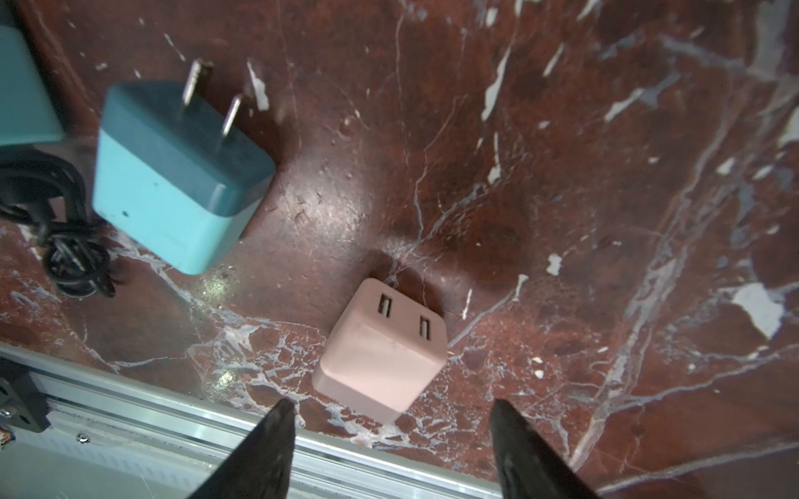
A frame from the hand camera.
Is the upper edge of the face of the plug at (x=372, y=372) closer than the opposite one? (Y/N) Y
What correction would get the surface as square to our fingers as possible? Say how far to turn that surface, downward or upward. Turn it down by 1 degree.
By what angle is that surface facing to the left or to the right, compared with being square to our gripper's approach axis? Left by 7 degrees.
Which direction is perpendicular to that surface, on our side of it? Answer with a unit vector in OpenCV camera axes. [-0.09, 0.43, -0.90]
